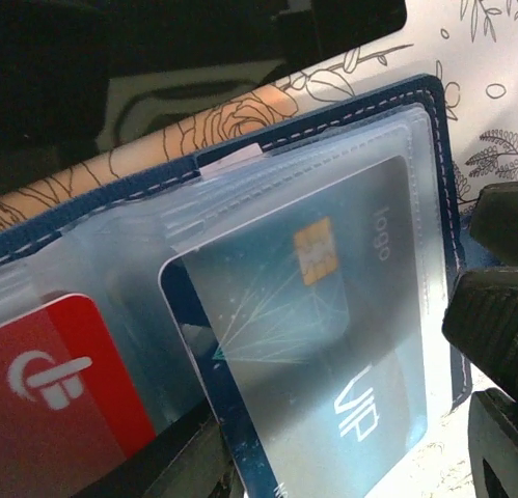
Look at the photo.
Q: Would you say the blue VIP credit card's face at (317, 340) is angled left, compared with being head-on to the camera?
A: No.
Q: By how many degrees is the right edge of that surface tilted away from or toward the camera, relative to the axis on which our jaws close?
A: 41 degrees away from the camera.
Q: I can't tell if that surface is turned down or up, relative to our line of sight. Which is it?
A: Down.
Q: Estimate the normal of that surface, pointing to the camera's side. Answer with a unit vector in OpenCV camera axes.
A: [0.49, 0.26, -0.83]
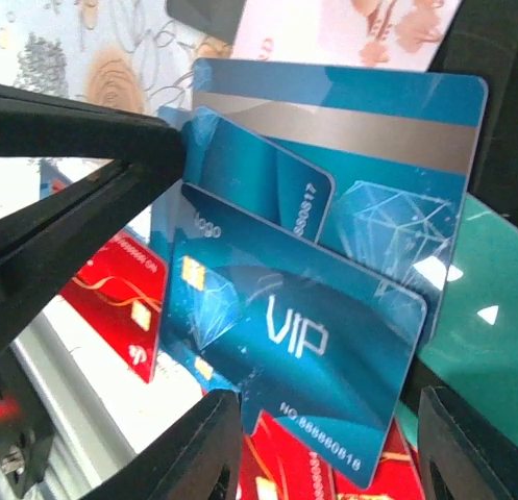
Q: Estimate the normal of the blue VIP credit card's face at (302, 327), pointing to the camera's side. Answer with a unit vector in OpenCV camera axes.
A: [-0.73, 0.15, -0.67]
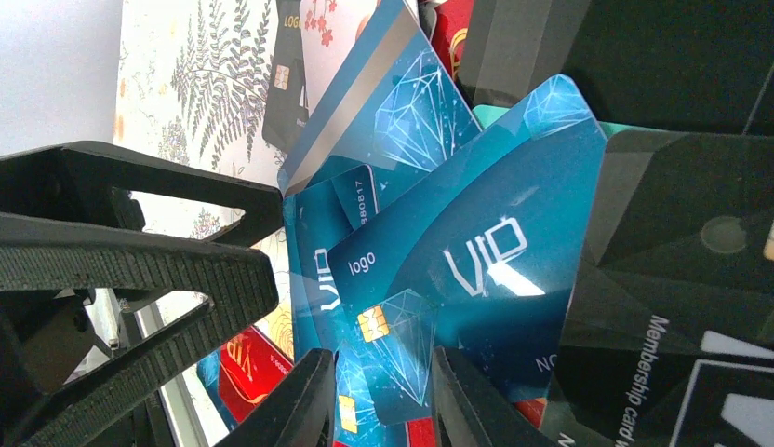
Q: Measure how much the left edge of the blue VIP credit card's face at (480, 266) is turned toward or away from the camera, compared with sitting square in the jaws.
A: 45 degrees away from the camera.
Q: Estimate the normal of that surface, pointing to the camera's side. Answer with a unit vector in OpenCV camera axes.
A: [-0.73, 0.03, -0.69]
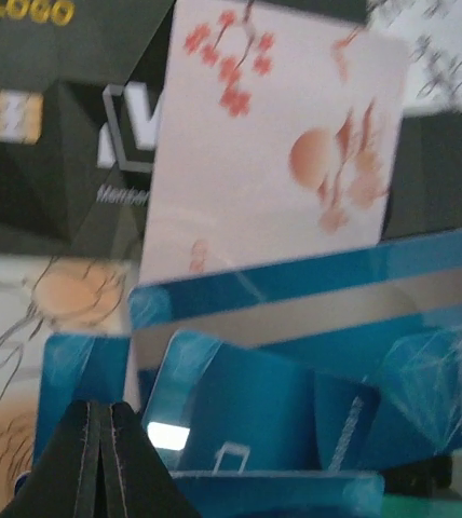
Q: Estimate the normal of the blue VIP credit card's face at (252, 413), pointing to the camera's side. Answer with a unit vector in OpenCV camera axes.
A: [0.45, 0.08, -0.89]
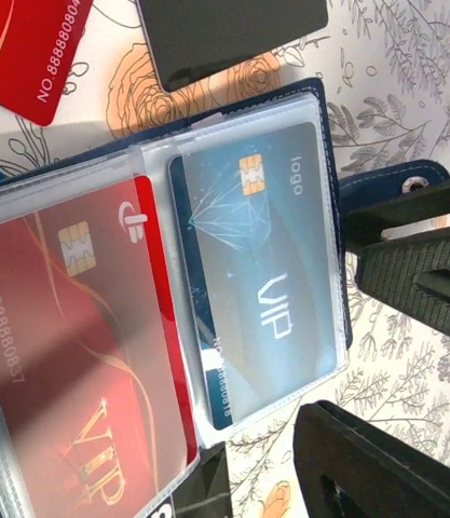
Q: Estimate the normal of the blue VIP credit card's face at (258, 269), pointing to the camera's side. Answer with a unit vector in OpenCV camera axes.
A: [0.68, 0.14, -0.72]
